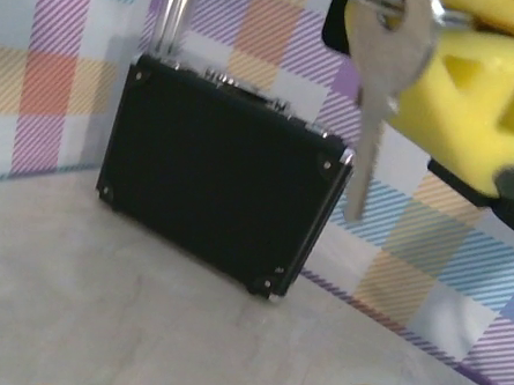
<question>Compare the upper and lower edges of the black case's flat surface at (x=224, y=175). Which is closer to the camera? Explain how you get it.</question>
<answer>Normal (right, down, forward): x=-0.33, y=0.19, z=-0.92
Result: upper</answer>
